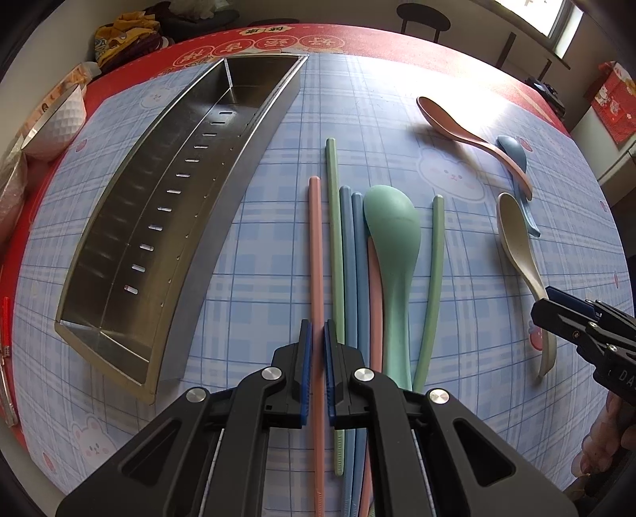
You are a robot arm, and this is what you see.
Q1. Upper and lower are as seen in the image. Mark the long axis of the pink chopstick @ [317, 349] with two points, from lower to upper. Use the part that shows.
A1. [320, 516] and [315, 175]

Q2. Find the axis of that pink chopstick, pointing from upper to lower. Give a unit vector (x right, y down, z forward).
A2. x=0.02, y=0.94, z=-0.34

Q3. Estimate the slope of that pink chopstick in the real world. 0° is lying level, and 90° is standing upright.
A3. 1 deg.

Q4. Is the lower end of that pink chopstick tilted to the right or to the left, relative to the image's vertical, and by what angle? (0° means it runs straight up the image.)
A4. To the right by 1 deg.

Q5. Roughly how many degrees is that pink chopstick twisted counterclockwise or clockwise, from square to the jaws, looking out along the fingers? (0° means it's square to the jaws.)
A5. Counterclockwise by 1 deg.

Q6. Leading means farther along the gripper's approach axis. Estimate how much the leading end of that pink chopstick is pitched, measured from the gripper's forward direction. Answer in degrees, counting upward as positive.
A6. 56

